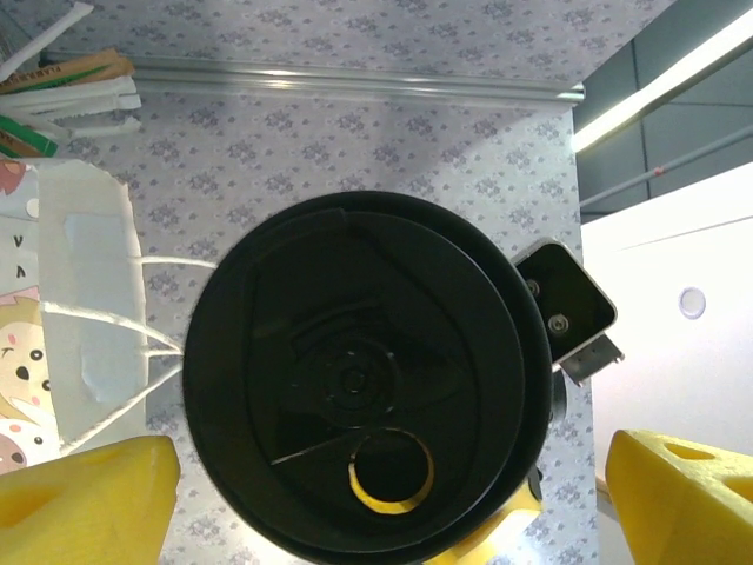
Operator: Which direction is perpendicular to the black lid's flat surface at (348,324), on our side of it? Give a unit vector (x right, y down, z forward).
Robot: x=-0.06, y=0.00, z=-1.00
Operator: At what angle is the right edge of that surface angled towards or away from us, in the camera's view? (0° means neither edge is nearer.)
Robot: towards us by 7 degrees
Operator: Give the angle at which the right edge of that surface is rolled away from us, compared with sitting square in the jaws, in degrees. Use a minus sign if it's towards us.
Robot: -2
